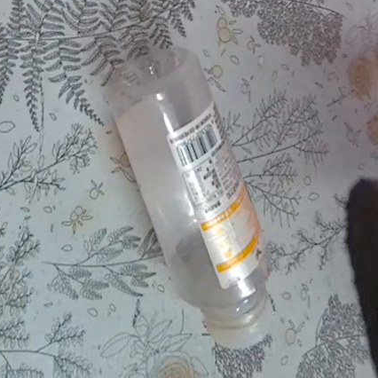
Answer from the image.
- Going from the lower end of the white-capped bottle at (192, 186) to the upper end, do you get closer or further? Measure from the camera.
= closer
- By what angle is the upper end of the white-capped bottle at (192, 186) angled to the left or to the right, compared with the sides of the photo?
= to the left by 19 degrees
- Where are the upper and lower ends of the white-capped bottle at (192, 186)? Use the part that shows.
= (146, 55) and (248, 345)
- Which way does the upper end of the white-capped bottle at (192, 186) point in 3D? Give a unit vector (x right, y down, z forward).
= (-0.30, -0.81, -0.49)
